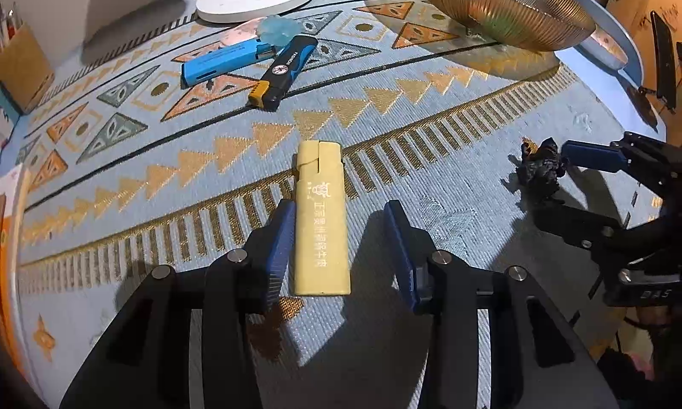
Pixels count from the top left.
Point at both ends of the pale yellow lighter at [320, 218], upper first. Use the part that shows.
[320, 140] and [322, 295]
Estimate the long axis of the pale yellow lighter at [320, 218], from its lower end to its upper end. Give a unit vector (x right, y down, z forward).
(-0.04, -0.94, 0.34)
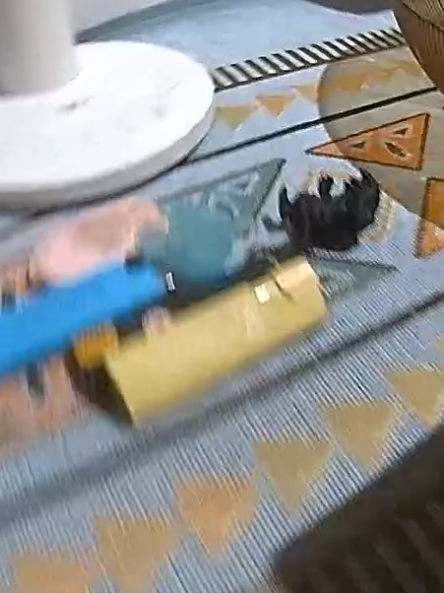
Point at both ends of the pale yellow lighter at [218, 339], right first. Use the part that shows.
[319, 280] and [116, 398]
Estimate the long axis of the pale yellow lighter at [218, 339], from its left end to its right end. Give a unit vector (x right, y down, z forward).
(0.82, -0.46, 0.34)
